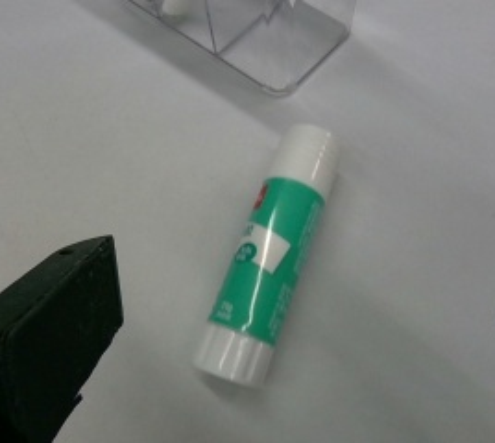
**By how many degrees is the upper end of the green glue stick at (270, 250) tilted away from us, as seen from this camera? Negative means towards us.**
19

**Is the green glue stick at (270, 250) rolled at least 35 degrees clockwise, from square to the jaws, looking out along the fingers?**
no

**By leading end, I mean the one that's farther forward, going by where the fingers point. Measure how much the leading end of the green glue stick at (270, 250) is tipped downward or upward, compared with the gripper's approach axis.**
50 degrees up

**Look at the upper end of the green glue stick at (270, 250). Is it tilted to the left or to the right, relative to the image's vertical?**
right

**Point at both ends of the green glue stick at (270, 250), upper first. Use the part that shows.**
(315, 126) and (224, 378)

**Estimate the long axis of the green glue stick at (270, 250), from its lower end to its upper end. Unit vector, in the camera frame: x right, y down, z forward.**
[0.34, -0.88, 0.33]

